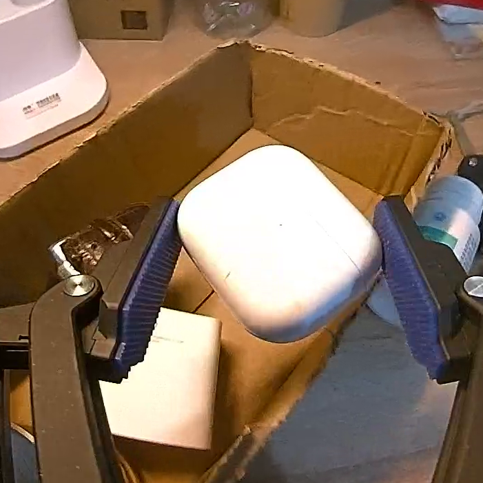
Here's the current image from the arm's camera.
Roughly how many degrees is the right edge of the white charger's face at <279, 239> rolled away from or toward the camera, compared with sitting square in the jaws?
0°

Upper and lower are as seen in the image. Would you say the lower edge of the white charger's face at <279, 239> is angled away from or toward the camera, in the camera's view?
toward

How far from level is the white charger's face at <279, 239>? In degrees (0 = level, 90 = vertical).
6°

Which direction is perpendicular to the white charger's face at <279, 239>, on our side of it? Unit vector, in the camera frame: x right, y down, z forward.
[-0.07, -0.38, -0.92]

